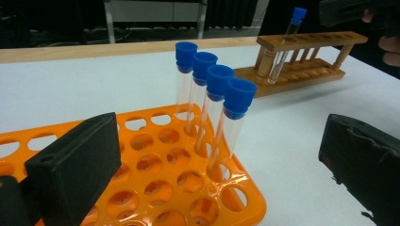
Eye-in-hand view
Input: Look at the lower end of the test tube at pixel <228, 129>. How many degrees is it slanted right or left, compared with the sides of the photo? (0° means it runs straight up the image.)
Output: 17 degrees left.
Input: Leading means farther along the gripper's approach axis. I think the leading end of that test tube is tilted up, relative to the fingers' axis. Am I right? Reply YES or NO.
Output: NO
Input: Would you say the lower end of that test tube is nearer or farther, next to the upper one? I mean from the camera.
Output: Farther.
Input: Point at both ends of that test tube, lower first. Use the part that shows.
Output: <212, 179> and <243, 79>
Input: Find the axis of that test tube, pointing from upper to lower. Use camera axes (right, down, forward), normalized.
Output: [-0.12, 0.75, 0.66]
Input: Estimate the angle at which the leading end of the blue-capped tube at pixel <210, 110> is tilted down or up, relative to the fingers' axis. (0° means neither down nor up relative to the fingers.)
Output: 67 degrees down.
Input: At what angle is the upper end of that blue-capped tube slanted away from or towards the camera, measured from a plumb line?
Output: 0 degrees.
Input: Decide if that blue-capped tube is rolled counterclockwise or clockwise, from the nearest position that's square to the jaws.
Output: Clockwise.
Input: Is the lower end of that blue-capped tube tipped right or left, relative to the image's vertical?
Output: Left.
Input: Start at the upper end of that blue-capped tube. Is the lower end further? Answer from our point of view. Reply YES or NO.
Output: YES
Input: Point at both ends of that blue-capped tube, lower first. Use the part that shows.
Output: <198, 155> and <223, 65>
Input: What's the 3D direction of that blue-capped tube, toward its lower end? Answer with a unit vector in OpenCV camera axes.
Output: [-0.17, 0.75, 0.64]
